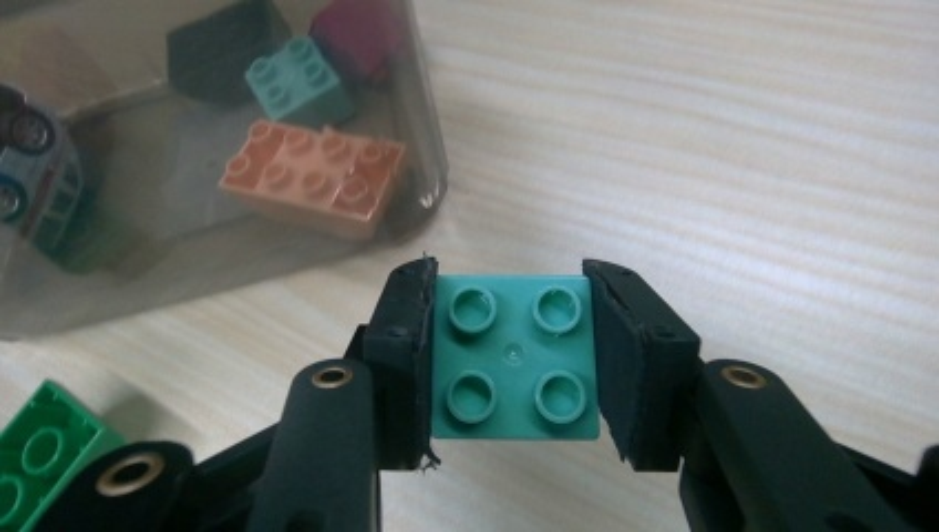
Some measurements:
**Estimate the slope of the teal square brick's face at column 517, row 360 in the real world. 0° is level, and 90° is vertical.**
11°

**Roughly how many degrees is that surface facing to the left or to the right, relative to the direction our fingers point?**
1° left

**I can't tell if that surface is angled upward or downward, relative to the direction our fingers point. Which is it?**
up

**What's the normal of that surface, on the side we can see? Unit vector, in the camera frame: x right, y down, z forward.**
(-0.01, -0.29, -0.96)

